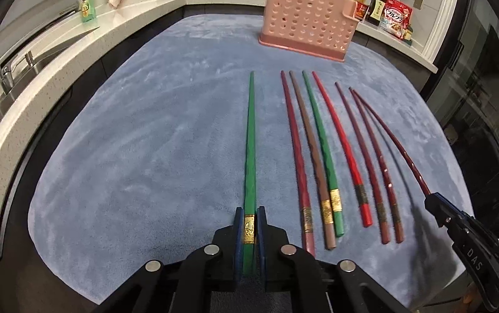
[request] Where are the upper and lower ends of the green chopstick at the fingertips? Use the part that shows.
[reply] (252, 71) and (249, 275)
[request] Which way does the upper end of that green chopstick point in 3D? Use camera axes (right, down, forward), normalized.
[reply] [0.02, -0.79, 0.61]
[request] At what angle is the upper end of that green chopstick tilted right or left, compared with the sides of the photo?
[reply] Right by 1°
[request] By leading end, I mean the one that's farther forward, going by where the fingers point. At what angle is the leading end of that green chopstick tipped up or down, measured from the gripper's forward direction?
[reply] Up by 39°
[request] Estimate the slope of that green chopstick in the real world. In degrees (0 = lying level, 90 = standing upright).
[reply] 2°
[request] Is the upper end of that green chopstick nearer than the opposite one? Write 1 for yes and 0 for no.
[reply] 0
